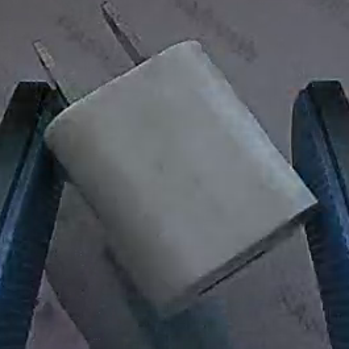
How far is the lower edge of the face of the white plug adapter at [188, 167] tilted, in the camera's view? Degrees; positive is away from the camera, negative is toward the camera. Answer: -17
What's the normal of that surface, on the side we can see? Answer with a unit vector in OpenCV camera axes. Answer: [-0.01, -0.28, -0.96]
